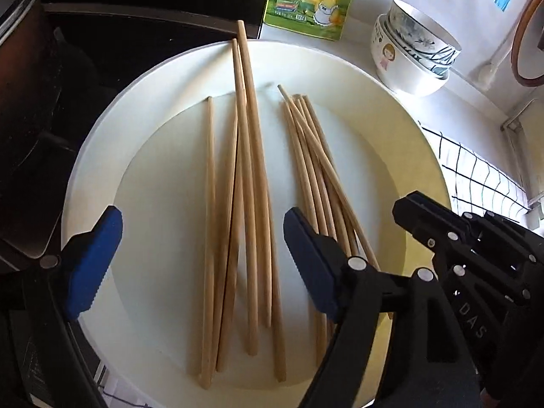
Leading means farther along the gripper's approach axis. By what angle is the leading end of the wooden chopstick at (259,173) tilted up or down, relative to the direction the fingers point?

64 degrees up.

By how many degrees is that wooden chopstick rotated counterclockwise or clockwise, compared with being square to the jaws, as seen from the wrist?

5 degrees counterclockwise.

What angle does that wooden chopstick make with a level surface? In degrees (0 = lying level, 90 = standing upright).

18 degrees.

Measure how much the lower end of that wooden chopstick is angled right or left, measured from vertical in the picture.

5 degrees right.

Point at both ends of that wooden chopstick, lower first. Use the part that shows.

(266,326) and (239,20)

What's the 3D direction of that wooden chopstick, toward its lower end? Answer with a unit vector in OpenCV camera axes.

[0.08, 0.99, 0.07]

